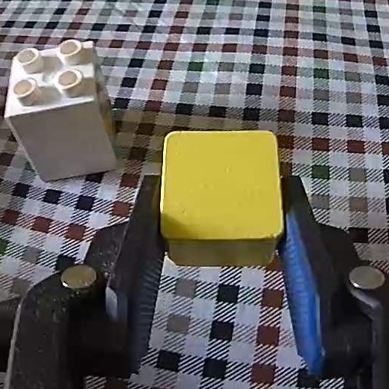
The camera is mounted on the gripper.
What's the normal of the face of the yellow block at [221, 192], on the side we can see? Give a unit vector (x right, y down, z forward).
(-0.08, -0.37, -0.93)

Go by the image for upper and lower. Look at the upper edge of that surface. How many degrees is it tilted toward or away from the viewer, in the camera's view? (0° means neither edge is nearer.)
Away from the viewer by 22°.

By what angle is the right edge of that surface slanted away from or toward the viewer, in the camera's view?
Toward the viewer by 2°.

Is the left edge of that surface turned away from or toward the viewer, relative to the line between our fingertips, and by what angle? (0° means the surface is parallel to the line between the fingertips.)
Away from the viewer by 2°.

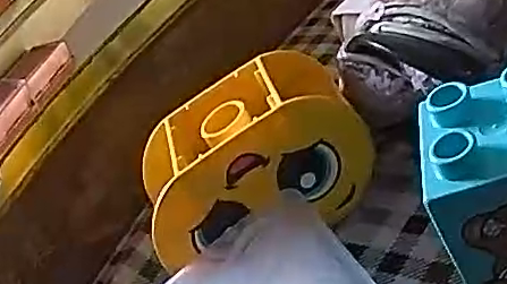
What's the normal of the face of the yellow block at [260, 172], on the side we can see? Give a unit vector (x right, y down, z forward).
(0.21, 0.39, -0.90)

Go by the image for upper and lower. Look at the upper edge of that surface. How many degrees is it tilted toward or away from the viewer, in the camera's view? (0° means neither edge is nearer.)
Toward the viewer by 26°.

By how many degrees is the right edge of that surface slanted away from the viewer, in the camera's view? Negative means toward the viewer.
14

